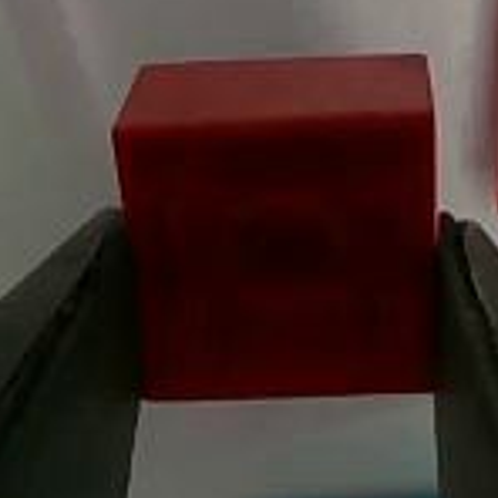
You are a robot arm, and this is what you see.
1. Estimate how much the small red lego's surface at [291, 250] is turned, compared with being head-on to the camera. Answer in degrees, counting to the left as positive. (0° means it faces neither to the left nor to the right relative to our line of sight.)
1
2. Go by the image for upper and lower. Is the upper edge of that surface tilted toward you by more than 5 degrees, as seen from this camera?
yes
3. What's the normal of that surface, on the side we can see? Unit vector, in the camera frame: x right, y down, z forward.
(-0.05, 0.43, -0.90)
